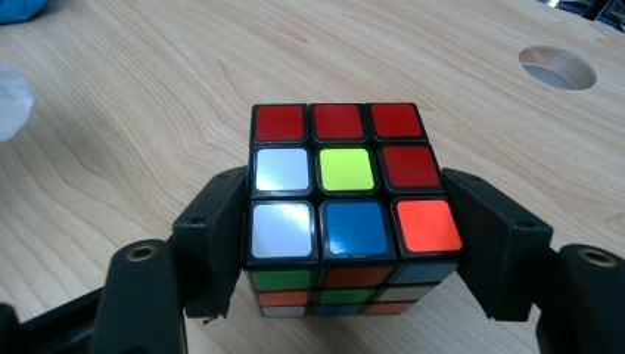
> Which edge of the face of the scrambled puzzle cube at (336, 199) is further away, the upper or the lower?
the upper edge
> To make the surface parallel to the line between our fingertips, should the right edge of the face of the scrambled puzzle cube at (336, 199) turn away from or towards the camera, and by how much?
turn it towards the camera by 1 deg
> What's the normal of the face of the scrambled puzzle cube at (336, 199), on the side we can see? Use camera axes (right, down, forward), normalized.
x=0.03, y=-0.56, z=-0.83
